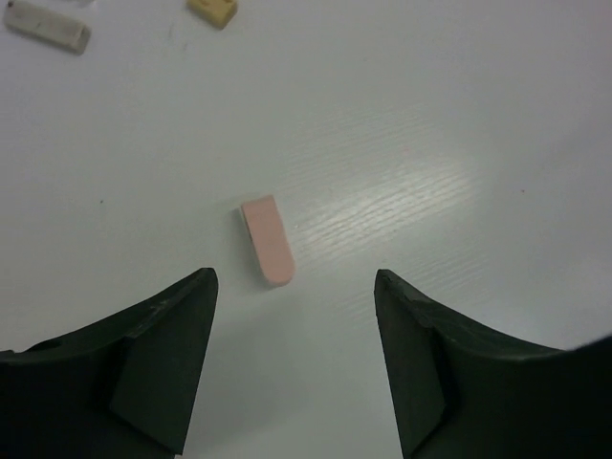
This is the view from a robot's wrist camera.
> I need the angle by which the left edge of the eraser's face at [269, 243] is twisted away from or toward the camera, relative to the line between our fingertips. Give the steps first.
Normal (right, down, forward): [0.17, -0.32, -0.93]
Line between the fingertips: [1.00, -0.01, -0.01]
Result: toward by 11°
